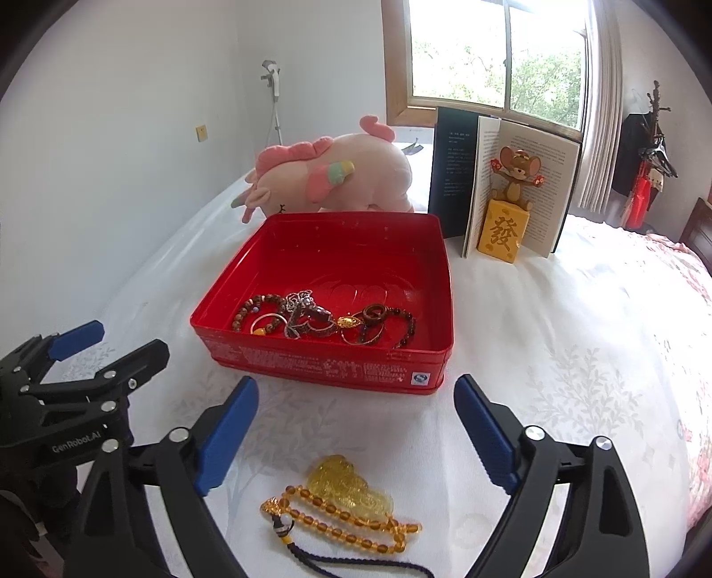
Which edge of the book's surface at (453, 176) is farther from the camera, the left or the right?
right

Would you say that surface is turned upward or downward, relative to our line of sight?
down

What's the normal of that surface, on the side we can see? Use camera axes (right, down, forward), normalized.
(0.30, 0.61, -0.73)

